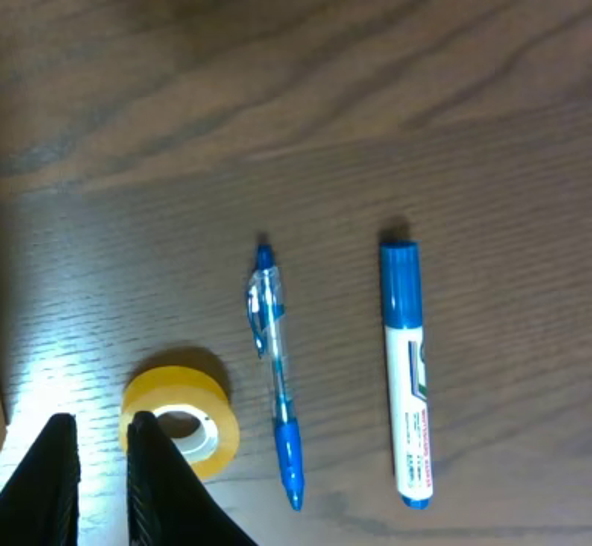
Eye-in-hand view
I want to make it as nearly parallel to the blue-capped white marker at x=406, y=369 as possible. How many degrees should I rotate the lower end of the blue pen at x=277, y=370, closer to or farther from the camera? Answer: 0 deg
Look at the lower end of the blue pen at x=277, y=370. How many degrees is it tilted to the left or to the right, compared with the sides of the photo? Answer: To the right by 9 deg
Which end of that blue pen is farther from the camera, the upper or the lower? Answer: The lower end
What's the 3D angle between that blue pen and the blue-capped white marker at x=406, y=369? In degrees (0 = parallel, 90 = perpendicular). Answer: 1 deg
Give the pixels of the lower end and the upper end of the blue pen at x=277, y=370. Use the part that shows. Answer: x=299, y=510 and x=257, y=245
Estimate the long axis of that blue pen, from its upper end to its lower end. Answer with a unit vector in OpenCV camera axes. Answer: (0.13, 0.94, 0.30)
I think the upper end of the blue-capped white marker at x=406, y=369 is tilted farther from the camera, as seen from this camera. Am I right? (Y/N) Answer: N
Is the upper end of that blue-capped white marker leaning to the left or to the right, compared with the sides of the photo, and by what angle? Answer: To the left by 5 deg
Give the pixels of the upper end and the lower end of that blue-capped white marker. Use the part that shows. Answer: x=396, y=242 and x=417, y=509
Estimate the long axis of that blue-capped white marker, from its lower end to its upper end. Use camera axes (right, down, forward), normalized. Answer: (-0.12, -0.94, -0.31)
